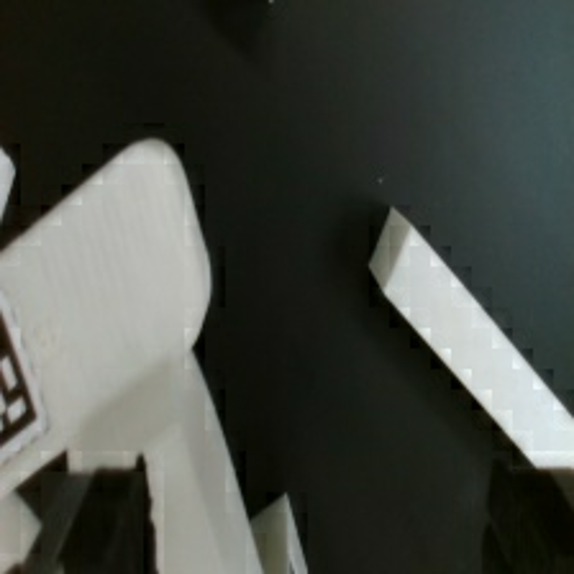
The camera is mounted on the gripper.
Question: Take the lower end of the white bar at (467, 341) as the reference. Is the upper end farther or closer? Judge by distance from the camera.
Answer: Closer.

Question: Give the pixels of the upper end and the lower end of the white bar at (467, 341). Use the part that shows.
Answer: (378, 240) and (573, 463)

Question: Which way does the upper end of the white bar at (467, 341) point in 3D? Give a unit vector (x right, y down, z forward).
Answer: x=-0.84, y=-0.51, z=-0.18

